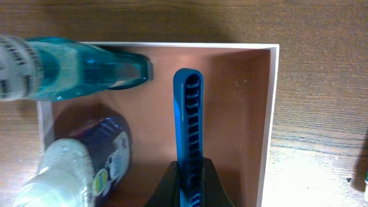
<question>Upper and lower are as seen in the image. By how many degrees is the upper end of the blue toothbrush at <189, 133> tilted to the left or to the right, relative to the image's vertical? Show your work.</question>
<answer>Ends: upper <187, 68>; lower <191, 206>
Result: To the left by 1°.</answer>
